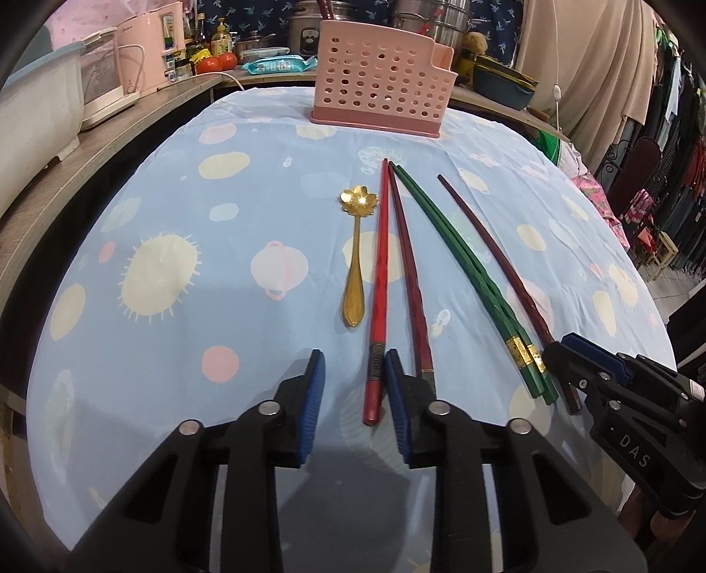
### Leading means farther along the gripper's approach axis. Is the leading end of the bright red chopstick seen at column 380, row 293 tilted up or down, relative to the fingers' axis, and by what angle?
Up by 37°

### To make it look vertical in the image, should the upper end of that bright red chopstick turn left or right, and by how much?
Turn it left by 3°

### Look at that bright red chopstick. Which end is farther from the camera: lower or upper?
Upper

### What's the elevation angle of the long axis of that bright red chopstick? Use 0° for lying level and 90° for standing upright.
0°

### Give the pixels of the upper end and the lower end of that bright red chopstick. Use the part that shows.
column 385, row 159 and column 370, row 426

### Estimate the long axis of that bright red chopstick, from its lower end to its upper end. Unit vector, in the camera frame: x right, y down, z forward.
(0.11, -0.79, 0.60)

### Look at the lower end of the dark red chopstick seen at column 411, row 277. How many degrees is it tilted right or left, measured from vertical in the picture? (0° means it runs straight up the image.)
Right by 9°

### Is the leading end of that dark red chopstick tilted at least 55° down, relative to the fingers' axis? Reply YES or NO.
NO

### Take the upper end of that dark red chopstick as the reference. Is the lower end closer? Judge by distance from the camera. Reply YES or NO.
YES

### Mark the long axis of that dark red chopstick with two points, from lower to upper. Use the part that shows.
column 426, row 394 and column 388, row 162

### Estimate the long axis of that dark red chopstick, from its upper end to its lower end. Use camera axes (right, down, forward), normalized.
(0.00, 0.80, -0.60)

